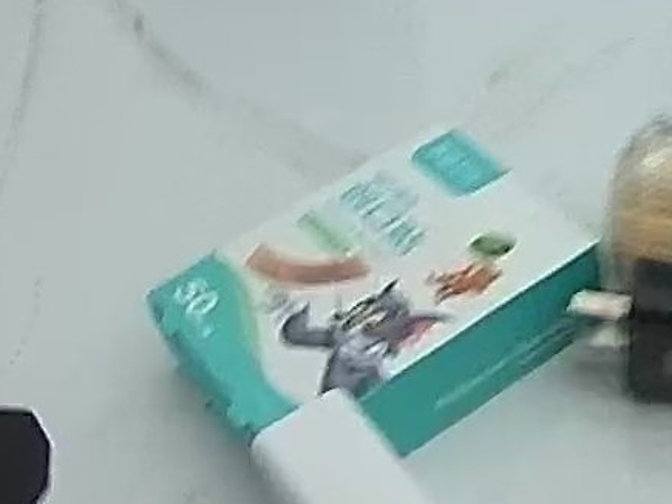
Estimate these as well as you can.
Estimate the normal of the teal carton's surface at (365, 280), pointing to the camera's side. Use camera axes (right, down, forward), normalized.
x=-0.20, y=-0.70, z=-0.69
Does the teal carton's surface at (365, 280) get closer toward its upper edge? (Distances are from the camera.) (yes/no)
No
